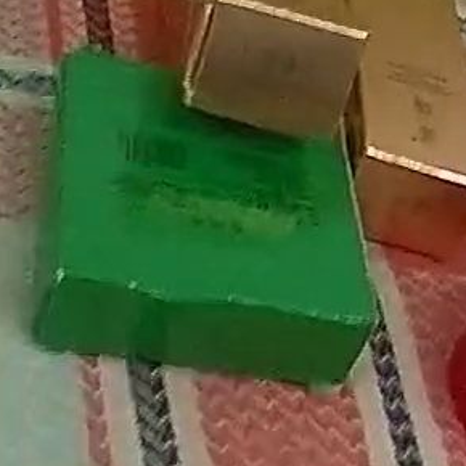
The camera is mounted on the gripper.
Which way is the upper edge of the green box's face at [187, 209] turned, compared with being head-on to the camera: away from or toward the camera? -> Away
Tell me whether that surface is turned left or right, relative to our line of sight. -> Right
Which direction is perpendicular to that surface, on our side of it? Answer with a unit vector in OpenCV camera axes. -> (0.32, -0.63, -0.71)
